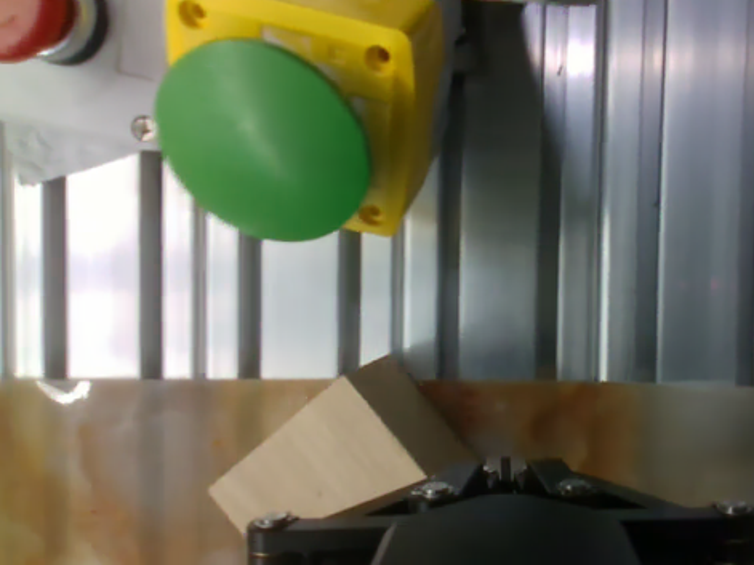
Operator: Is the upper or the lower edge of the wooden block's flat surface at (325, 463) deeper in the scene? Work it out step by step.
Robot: Normal (right, down, forward): x=-0.41, y=0.10, z=-0.91
Result: lower
